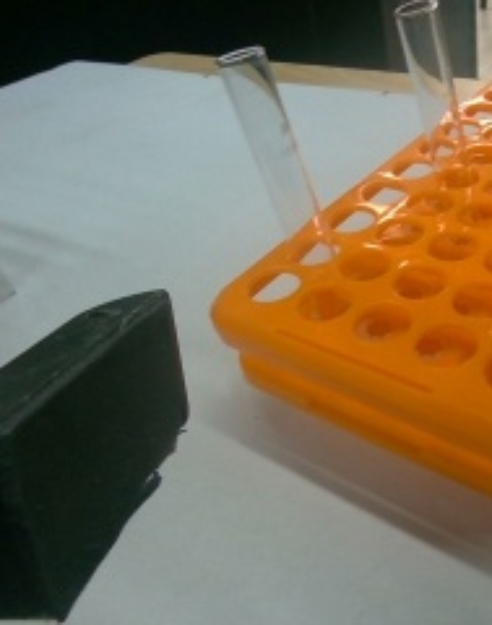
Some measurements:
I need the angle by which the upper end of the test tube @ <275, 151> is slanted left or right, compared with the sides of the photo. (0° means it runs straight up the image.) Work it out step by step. Ends: upper <238, 49>; lower <309, 242>
Result: 20° left
